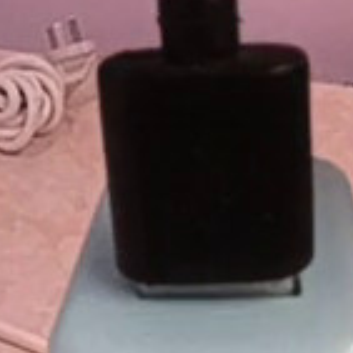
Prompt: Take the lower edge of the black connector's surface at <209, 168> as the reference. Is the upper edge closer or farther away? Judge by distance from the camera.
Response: Closer.

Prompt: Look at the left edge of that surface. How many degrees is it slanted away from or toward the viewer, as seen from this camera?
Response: 4° toward.

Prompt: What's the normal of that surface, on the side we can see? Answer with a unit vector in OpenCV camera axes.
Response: [0.04, 0.21, -0.98]

